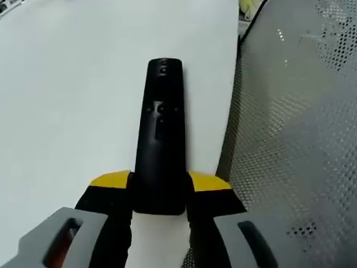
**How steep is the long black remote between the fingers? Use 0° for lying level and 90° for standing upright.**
6°

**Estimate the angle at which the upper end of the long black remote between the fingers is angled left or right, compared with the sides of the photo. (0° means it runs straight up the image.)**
right by 3°

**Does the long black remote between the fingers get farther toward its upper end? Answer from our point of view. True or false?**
true

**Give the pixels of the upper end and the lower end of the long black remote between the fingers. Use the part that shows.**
(x=166, y=58) and (x=157, y=214)

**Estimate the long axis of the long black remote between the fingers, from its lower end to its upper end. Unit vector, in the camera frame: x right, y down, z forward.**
[0.01, -0.95, 0.30]

